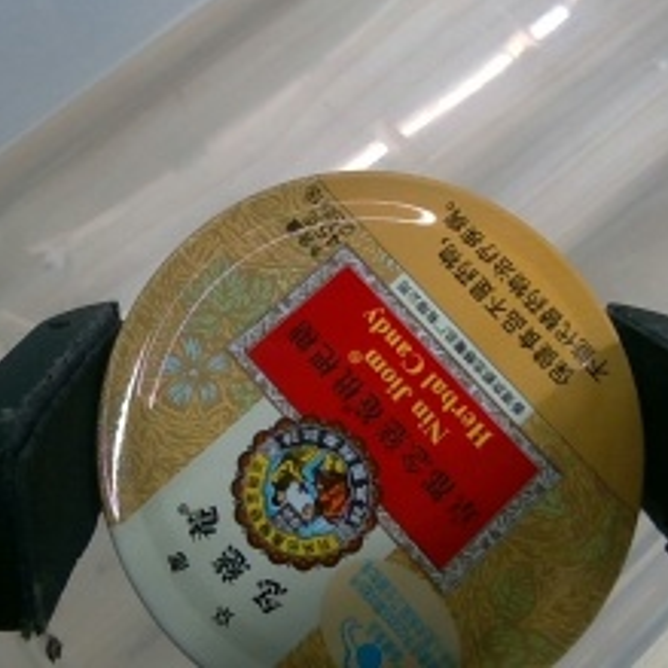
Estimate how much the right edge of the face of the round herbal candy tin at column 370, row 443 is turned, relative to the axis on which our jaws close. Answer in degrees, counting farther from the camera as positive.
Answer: 1
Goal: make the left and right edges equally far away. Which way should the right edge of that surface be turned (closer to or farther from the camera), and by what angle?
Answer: Turn it 7° closer to the camera.
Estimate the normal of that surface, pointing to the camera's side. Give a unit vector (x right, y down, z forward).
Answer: x=0.07, y=-0.09, z=-0.99
